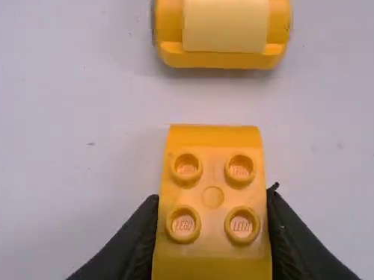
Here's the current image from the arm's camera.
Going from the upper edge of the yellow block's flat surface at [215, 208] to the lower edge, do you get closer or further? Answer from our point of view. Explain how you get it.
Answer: Normal (right, down, forward): [-0.04, -0.41, -0.91]
Result: Closer
